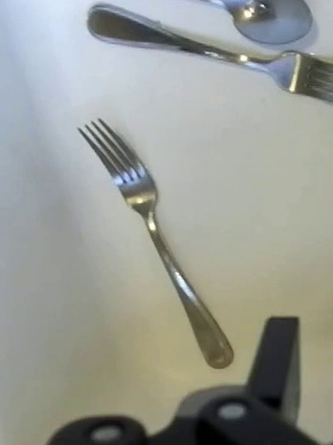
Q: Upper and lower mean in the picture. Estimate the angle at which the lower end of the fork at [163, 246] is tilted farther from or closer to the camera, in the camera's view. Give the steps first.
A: Ends: lower [223, 368]; upper [100, 117]
Axis, upper to lower (right, down, forward): [0.42, 0.90, 0.10]
Result: 7 degrees farther.
